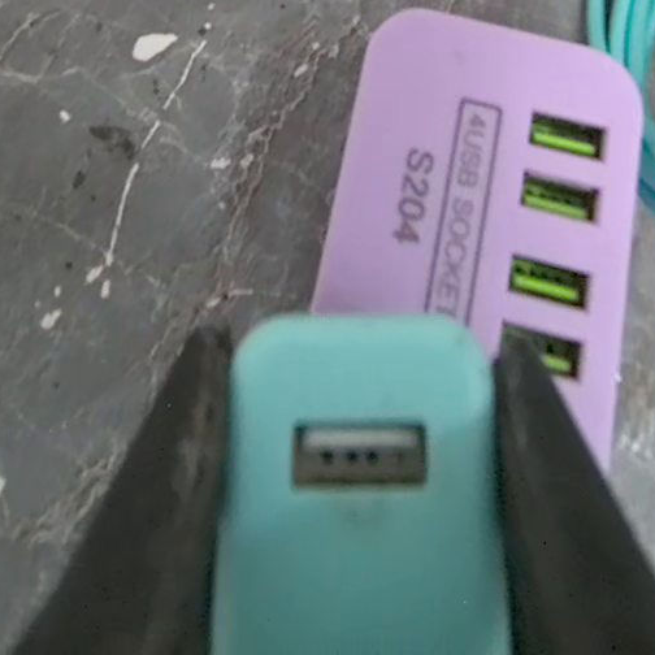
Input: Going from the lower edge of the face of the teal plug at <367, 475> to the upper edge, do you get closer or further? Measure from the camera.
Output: closer
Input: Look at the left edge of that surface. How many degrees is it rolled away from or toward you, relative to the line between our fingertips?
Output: 0°
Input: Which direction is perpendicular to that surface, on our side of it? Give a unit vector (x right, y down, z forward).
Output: [-0.03, 0.10, -0.99]
